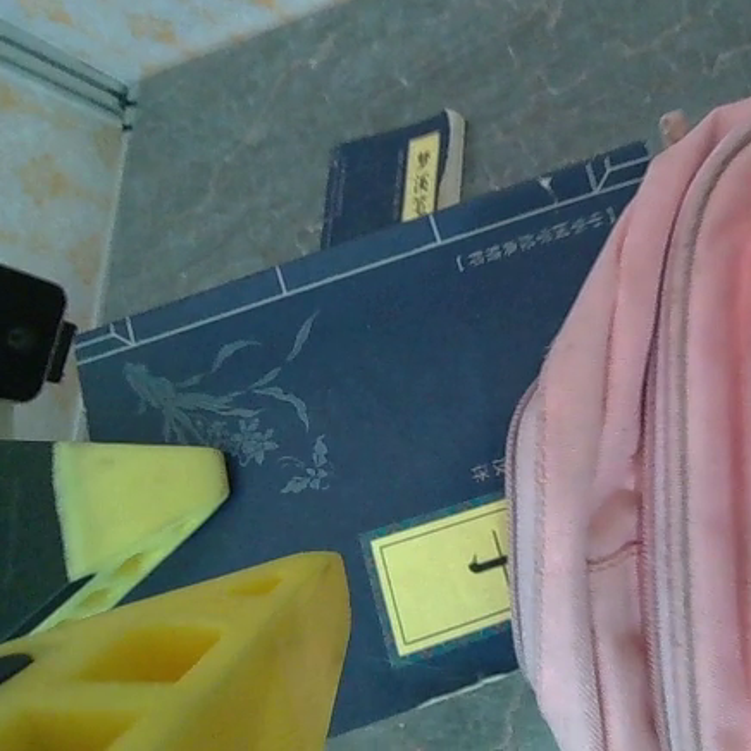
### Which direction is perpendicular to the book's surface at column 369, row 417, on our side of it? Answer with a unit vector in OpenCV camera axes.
(-0.34, -0.17, -0.92)

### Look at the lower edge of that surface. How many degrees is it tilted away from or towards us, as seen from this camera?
Towards us by 7°

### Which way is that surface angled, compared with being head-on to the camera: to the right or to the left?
To the left

